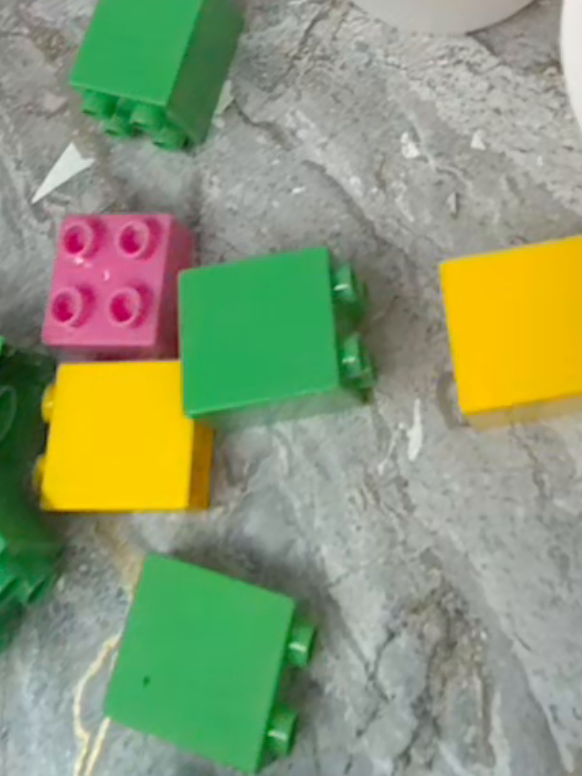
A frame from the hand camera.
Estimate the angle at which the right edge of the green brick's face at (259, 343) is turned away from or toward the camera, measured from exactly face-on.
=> toward by 17 degrees
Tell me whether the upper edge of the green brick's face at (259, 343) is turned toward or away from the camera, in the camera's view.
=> away
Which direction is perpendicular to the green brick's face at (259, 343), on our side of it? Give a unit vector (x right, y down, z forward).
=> x=-0.26, y=-0.13, z=-0.96
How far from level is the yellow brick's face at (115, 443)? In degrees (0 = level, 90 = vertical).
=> 1 degree
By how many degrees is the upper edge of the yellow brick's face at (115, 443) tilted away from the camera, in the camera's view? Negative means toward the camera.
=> 6
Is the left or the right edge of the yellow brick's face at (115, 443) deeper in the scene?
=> left
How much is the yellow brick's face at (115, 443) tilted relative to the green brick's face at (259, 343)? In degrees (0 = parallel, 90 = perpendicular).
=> 1 degree
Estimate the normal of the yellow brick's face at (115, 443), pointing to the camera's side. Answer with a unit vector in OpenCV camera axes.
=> x=-0.26, y=-0.12, z=-0.96
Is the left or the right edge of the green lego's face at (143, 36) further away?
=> left
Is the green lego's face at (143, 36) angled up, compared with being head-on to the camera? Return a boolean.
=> true
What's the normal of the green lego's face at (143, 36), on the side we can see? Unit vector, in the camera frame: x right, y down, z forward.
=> x=-0.27, y=-0.13, z=-0.96
